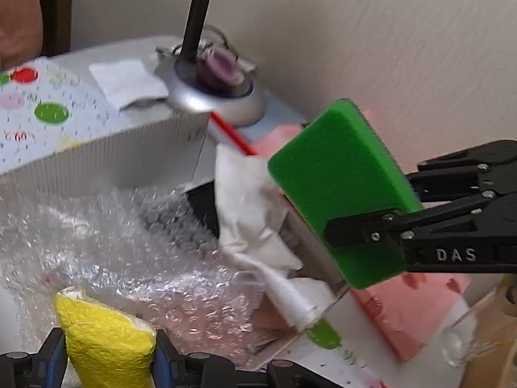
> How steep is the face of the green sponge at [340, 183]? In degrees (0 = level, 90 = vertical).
74 degrees
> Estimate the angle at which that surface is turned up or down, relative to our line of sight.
down by 12 degrees
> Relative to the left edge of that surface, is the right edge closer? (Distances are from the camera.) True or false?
true
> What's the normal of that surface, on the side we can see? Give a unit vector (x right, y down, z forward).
(-0.46, 0.23, -0.86)
